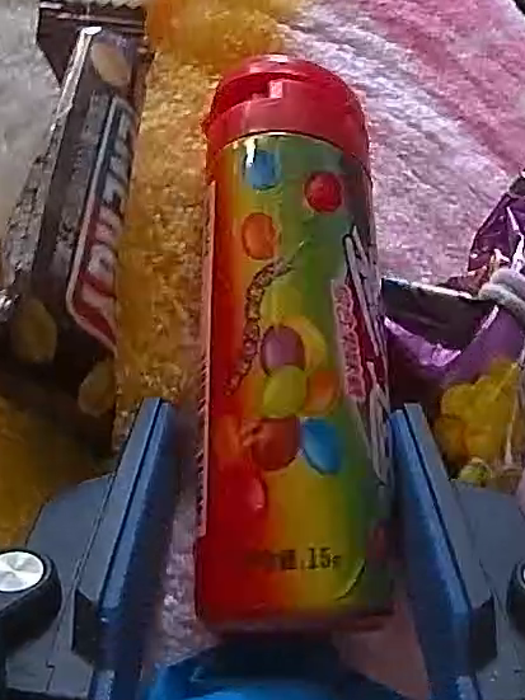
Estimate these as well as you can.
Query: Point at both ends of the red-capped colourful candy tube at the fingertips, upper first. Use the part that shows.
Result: <287, 56> and <294, 636>
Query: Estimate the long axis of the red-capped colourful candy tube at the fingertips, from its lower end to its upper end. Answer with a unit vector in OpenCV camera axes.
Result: x=0.00, y=-0.96, z=0.27
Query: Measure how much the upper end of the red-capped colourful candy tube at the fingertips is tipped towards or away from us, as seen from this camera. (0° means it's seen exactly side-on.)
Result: Away by 19 degrees.
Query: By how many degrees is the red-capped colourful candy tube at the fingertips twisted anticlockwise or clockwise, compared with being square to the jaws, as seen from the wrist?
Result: Anticlockwise by 1 degree.
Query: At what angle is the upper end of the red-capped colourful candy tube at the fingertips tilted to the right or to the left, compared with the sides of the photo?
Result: Left by 1 degree.
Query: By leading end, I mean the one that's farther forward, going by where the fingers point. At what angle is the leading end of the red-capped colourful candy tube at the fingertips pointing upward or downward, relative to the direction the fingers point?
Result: Up by 50 degrees.
